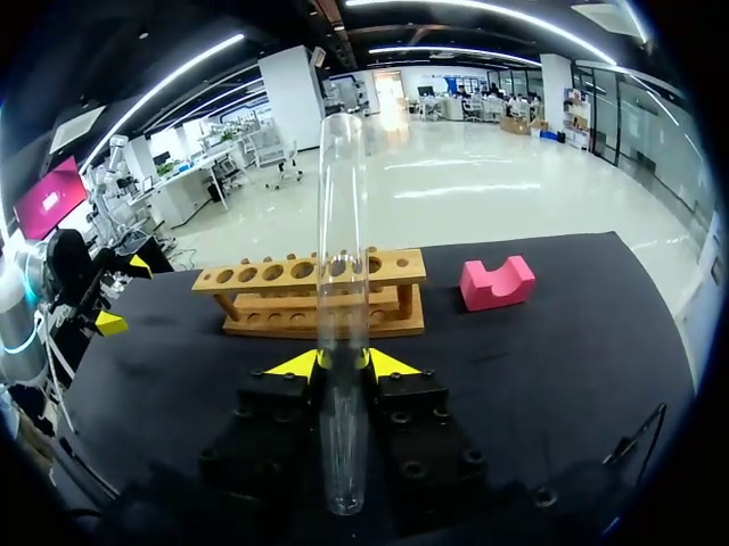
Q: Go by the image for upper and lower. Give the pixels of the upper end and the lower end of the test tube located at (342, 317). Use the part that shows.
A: (342, 114) and (347, 514)
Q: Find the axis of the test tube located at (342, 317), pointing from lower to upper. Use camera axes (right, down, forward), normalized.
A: (-0.02, -0.99, 0.12)
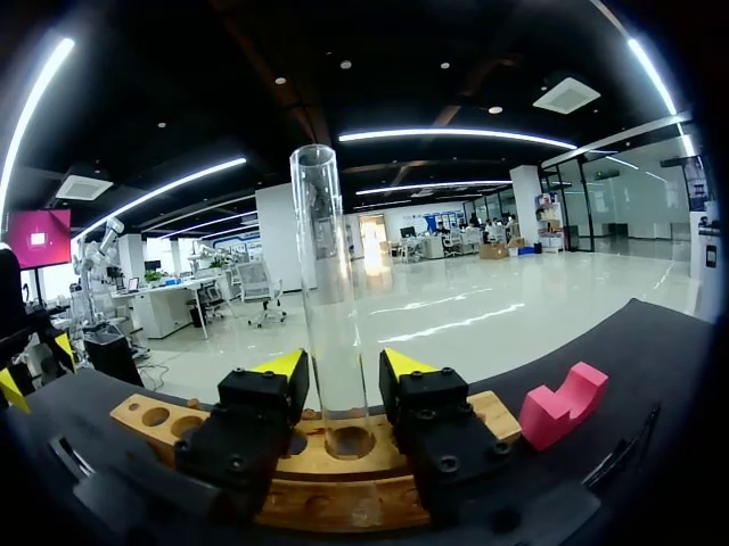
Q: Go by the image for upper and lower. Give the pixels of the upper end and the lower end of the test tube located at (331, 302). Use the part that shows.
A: (316, 144) and (353, 458)
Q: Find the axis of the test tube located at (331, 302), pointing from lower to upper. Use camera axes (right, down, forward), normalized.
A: (-0.12, -0.99, 0.05)
